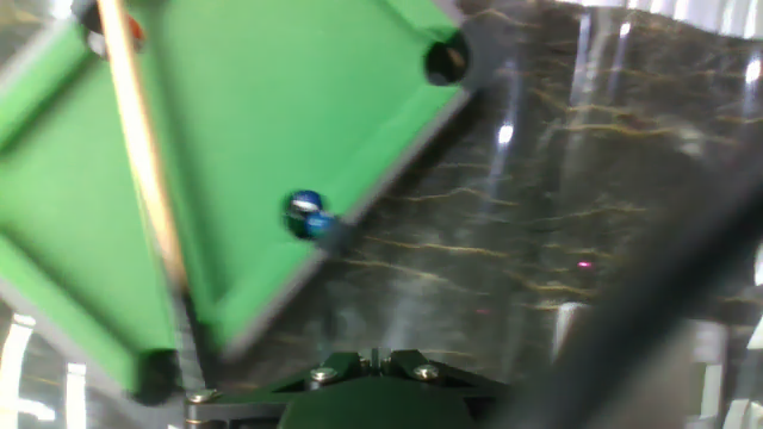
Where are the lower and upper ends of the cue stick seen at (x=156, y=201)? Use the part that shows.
(x=201, y=388) and (x=107, y=0)
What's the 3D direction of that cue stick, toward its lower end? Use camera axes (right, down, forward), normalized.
[0.22, 0.97, 0.04]
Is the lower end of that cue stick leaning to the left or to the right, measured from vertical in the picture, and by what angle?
to the right by 14°
